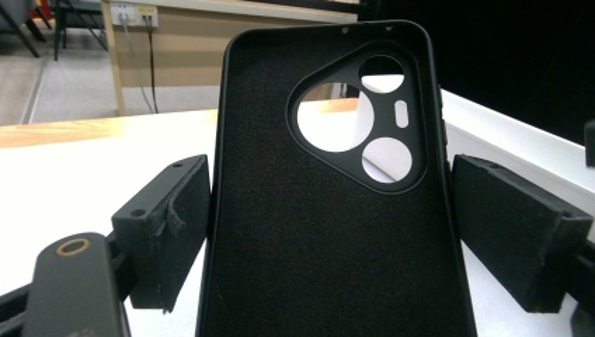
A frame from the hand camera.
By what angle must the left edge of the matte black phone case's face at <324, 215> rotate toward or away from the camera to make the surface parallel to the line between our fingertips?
turn it 4 degrees toward the camera
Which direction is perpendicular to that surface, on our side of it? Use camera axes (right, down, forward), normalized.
[-0.07, -0.27, -0.96]
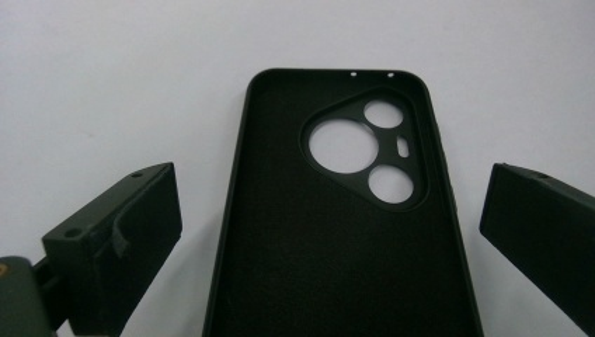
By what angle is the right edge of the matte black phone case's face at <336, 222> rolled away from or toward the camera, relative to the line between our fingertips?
0 degrees
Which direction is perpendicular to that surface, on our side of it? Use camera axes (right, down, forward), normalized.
[0.00, -0.53, -0.85]
